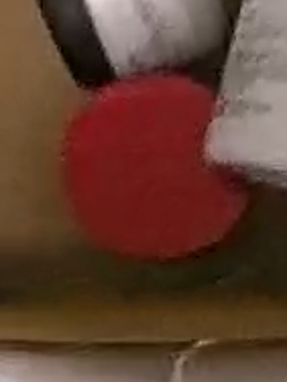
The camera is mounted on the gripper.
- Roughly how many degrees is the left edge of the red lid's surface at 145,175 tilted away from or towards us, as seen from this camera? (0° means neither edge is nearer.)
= 8° away from us.
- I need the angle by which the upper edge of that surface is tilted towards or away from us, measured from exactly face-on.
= 1° towards us.
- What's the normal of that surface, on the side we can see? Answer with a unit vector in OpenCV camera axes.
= [-0.15, 0.04, -0.99]
